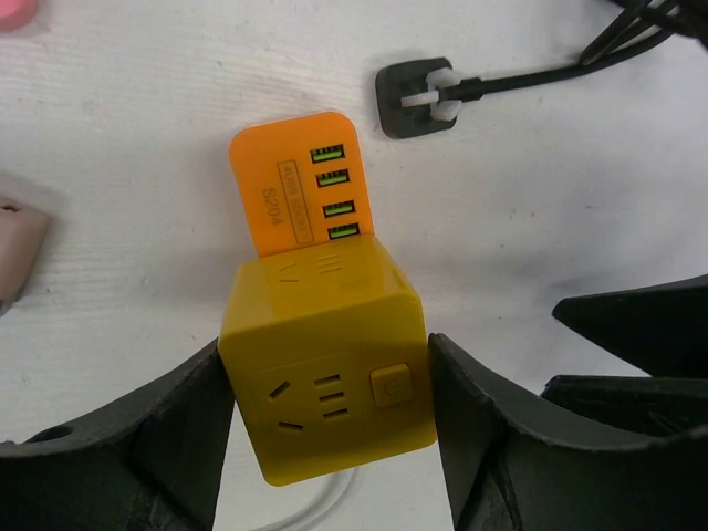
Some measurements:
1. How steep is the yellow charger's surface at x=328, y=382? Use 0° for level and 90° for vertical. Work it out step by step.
Normal (right, down, forward): x=0.15, y=0.29, z=-0.95
Up: x=0.32, y=0.26, z=-0.91
Result: 10°
